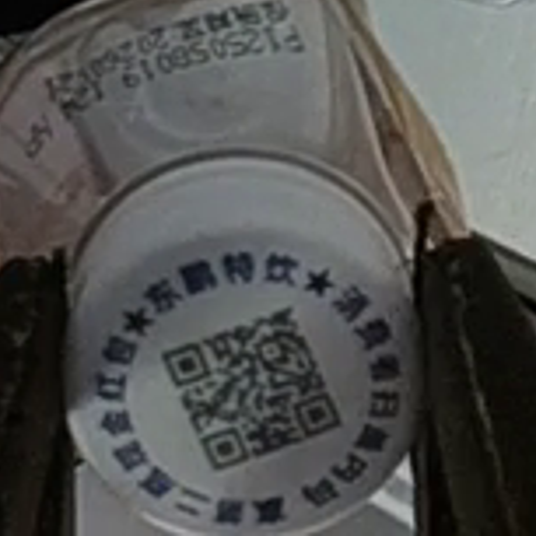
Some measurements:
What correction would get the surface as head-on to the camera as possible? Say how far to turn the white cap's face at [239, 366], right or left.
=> Turn it 3 degrees left
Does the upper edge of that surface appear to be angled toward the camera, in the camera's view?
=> Yes
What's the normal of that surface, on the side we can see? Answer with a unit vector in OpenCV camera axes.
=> x=0.07, y=0.35, z=-0.93
